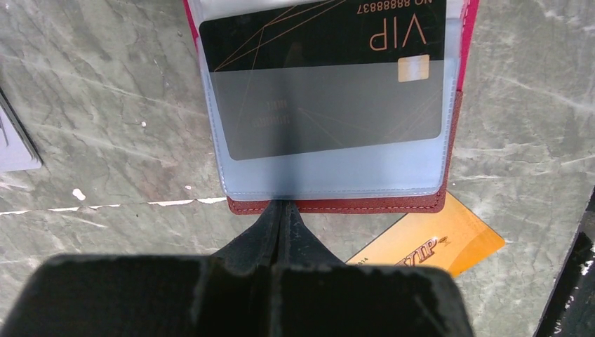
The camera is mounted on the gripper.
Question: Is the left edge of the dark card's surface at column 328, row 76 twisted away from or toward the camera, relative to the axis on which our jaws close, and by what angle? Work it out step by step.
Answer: Normal (right, down, forward): (-0.04, 0.42, -0.91)
Line between the fingertips: (1.00, 0.01, 0.00)
Result: 2 deg away.

